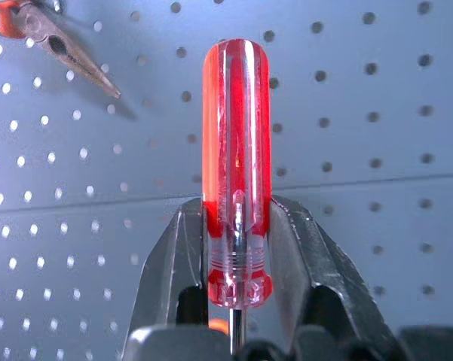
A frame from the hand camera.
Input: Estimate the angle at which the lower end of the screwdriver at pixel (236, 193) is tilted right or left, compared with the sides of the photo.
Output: right by 1°
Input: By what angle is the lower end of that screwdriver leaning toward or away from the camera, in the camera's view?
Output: toward by 1°
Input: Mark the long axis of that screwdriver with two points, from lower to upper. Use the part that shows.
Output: (239, 353) and (233, 39)
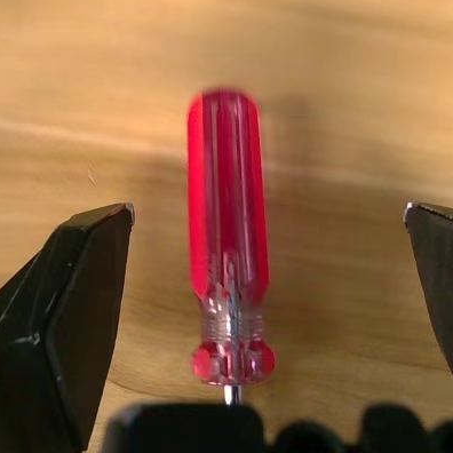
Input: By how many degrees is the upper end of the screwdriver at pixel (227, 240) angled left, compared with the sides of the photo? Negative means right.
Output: 2
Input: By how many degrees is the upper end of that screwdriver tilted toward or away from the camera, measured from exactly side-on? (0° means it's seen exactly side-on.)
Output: away by 10°
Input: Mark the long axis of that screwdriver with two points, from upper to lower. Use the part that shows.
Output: (222, 89) and (231, 404)
